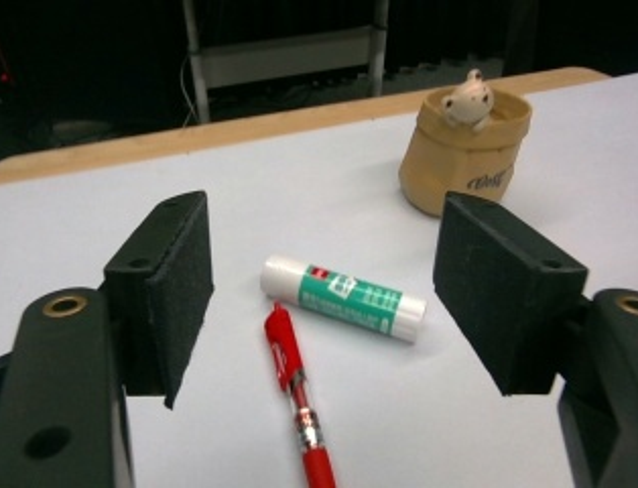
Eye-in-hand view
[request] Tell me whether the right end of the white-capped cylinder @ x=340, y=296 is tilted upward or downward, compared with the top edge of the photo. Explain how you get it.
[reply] Ends: right x=421, y=323; left x=262, y=271
Result: Down
